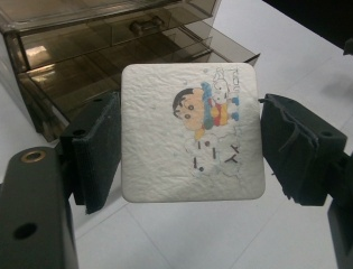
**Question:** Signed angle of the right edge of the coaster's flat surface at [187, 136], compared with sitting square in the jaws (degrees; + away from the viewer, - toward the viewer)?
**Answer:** 1

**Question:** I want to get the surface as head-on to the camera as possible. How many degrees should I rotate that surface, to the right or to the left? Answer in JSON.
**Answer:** {"turn": "left", "degrees": 4}

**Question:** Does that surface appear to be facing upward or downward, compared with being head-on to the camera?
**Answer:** up

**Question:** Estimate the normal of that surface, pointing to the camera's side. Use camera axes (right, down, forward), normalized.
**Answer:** (0.03, -0.19, -0.98)

